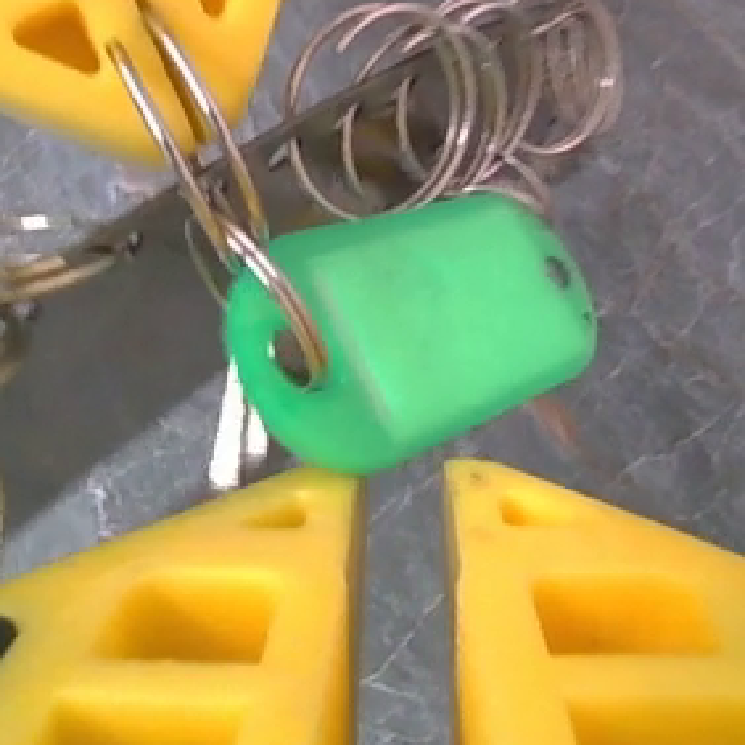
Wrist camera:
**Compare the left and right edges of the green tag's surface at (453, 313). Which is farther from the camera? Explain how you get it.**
Normal (right, down, forward): (0.57, -0.40, -0.72)
Result: right

